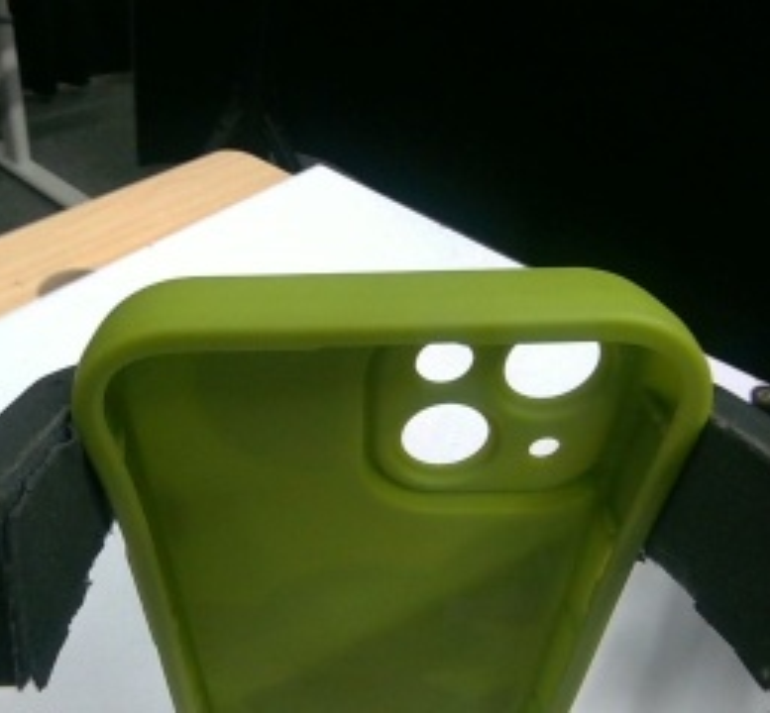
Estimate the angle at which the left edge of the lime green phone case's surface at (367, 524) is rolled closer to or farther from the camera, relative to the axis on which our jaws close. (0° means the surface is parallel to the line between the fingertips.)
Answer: closer by 1 deg
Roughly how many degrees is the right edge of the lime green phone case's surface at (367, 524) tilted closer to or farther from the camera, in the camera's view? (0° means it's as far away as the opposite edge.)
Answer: farther by 6 deg
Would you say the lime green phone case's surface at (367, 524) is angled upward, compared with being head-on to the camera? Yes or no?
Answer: no
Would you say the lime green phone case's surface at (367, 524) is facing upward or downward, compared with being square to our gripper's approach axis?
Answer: down
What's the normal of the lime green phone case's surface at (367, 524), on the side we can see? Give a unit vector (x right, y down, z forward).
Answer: [0.11, 0.49, -0.87]
